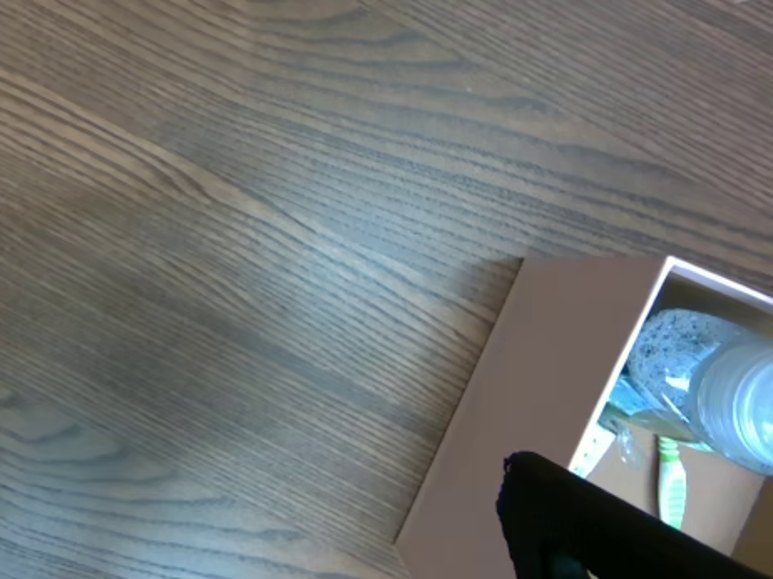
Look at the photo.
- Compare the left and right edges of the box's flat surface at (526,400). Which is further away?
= Left.
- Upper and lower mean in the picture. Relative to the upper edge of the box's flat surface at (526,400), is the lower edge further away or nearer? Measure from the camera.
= Nearer.
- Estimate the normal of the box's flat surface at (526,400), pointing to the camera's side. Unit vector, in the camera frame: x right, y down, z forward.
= [-0.89, -0.39, -0.26]
